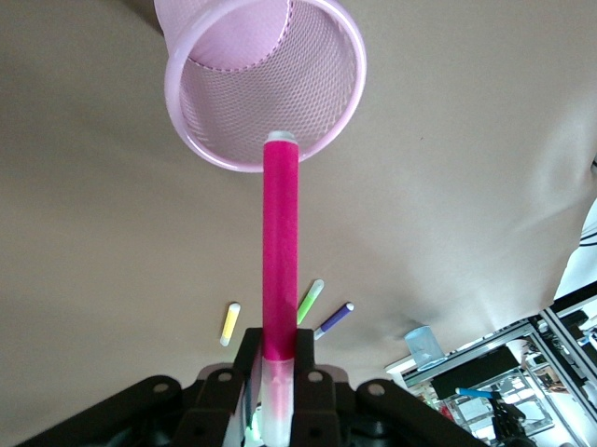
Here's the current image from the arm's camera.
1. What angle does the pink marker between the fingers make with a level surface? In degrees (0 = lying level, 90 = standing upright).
49°
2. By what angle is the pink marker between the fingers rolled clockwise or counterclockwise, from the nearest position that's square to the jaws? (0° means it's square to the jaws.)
2° CW
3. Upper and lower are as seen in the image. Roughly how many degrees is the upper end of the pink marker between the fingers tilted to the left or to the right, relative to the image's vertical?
1° right
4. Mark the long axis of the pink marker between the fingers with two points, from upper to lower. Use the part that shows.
[281, 131] and [276, 446]
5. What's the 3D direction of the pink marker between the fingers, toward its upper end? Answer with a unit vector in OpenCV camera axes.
x=0.02, y=-1.00, z=-0.02
